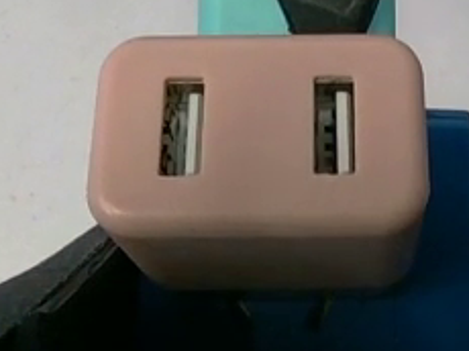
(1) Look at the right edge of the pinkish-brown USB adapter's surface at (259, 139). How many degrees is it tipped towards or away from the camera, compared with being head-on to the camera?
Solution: 5 deg towards.
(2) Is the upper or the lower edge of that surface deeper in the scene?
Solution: Upper.
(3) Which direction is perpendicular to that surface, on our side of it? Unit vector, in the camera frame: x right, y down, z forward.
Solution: (-0.11, -0.24, -0.96)
